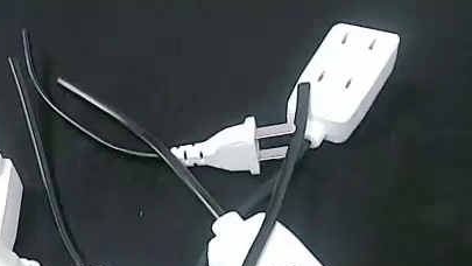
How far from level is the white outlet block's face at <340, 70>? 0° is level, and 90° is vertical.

13°

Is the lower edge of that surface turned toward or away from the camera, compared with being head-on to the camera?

toward the camera

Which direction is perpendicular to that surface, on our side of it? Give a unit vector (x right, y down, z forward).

(-0.10, -0.54, -0.83)

